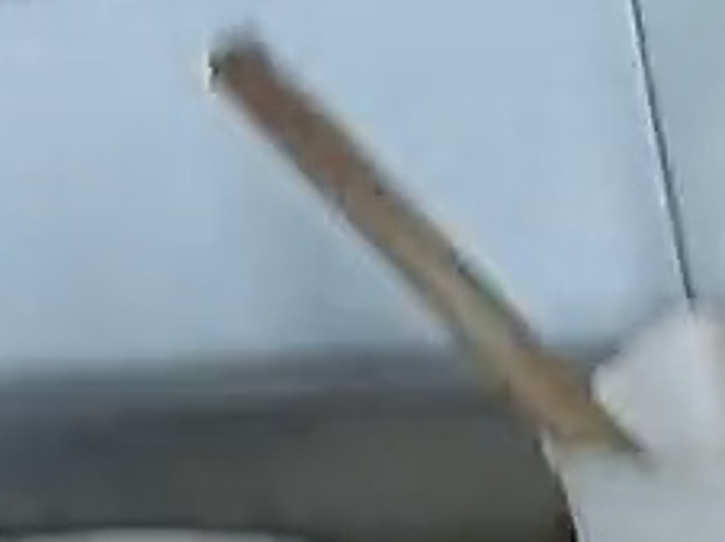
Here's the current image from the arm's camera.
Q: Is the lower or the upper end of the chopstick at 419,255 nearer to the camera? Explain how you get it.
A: Ends: lower 619,466; upper 222,43
Axis, upper to lower (right, down, forward): [0.67, 0.69, 0.26]
Result: Upper
